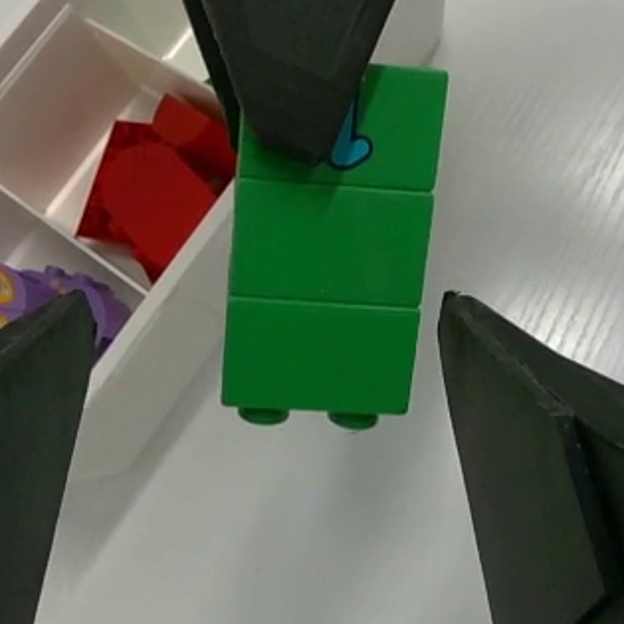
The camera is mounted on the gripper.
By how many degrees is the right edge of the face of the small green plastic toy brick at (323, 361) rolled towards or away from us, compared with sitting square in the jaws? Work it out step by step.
Normal (right, down, forward): x=0.03, y=0.27, z=-0.96
Line between the fingertips: x=1.00, y=-0.01, z=0.02
Result: 0 degrees

